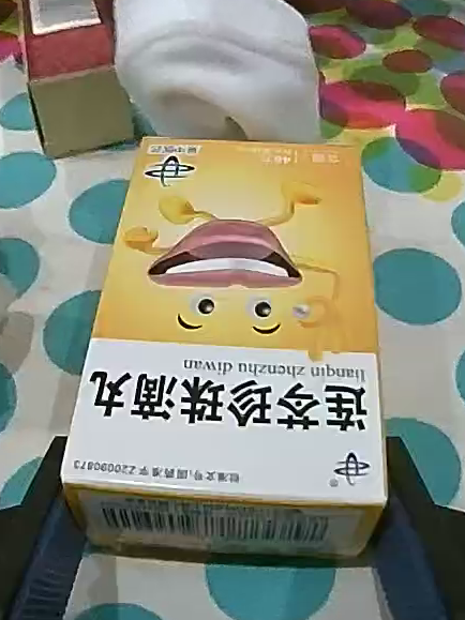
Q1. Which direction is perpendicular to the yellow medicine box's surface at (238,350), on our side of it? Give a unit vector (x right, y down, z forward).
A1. x=0.01, y=-0.60, z=-0.80

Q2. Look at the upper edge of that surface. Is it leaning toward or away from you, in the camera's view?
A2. Away.

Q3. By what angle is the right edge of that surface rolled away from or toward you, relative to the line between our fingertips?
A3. 0°.

